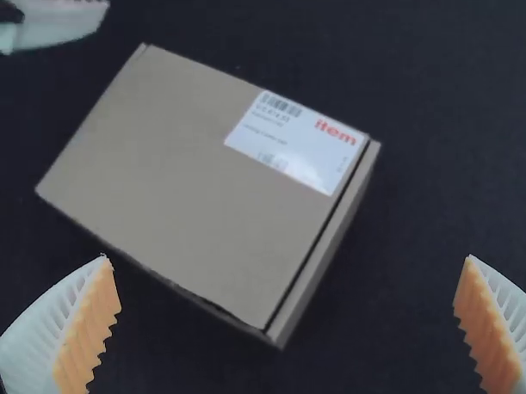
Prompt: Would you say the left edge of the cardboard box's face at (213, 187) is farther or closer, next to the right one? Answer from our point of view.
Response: farther

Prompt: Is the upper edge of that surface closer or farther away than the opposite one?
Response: farther away

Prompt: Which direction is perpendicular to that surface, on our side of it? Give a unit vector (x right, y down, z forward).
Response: x=-0.10, y=-0.38, z=-0.92

